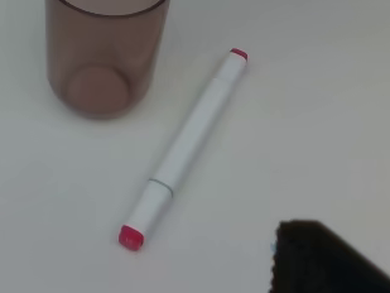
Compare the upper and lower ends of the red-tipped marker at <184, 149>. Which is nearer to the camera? Lower.
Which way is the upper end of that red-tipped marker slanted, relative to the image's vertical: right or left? Right.
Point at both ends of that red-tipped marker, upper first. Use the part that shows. <241, 52> and <126, 248>
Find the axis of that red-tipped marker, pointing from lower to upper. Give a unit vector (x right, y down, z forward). x=0.41, y=-0.71, z=0.57
